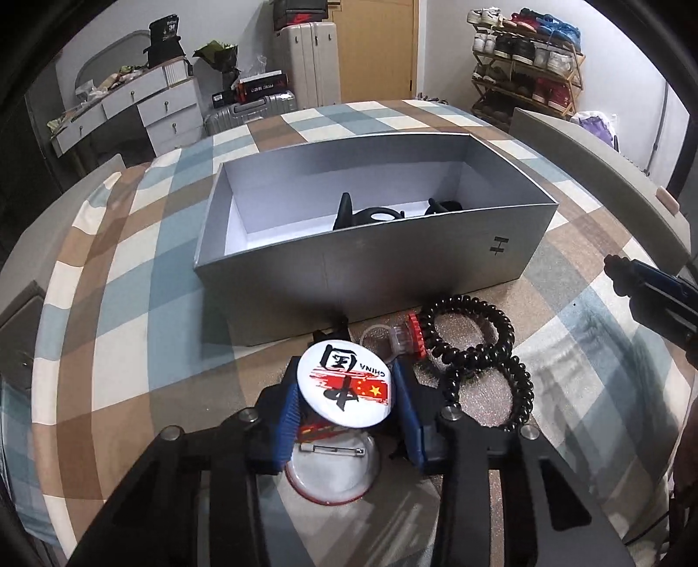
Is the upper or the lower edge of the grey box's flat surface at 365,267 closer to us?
upper
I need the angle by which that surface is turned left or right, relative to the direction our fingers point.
16° right
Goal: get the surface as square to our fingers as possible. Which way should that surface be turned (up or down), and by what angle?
turn it 37° up
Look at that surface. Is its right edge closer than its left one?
no
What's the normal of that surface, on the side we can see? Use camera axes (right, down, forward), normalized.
(0.22, 0.75, -0.63)
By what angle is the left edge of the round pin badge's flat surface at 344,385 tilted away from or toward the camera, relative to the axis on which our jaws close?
16° toward
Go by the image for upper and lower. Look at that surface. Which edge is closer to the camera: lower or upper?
lower
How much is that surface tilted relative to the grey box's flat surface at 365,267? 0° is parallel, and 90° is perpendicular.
80°
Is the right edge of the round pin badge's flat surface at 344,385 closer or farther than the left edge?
farther
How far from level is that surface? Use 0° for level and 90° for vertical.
25°
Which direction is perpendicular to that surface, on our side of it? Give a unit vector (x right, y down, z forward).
(0.29, -0.78, -0.55)
